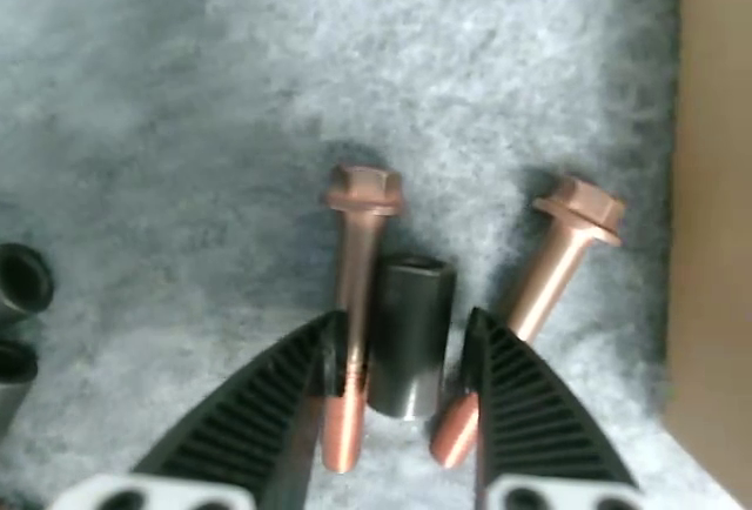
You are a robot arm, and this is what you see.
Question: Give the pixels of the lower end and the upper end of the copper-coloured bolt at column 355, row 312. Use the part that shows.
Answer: column 344, row 472 and column 364, row 166

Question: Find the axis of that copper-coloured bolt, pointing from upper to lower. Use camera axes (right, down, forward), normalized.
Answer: (-0.07, 0.97, 0.24)

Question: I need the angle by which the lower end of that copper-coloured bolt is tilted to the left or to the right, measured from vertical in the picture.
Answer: 4 degrees left

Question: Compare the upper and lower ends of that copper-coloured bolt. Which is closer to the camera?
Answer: upper

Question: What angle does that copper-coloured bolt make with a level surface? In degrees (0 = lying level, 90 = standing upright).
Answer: 5 degrees

